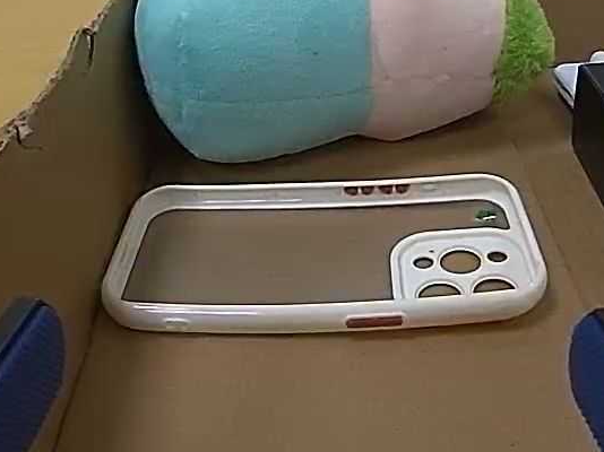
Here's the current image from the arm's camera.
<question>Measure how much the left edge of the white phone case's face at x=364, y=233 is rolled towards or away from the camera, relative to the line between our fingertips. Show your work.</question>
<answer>Normal (right, down, forward): x=-0.10, y=-0.80, z=-0.58
Line between the fingertips: x=1.00, y=0.01, z=-0.01
Result: 6 deg away</answer>
